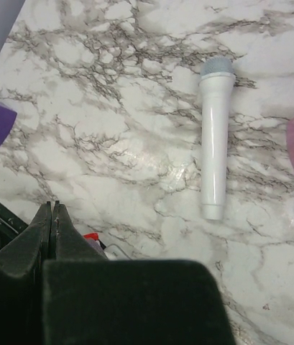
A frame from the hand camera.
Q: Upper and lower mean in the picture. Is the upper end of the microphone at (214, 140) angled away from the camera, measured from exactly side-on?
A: Yes
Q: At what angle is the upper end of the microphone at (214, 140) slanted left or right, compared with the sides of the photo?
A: Right by 2 degrees
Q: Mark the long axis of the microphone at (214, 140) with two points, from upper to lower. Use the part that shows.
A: (217, 56) and (211, 219)
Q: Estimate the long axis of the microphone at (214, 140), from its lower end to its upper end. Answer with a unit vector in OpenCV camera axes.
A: (0.06, -0.99, 0.10)
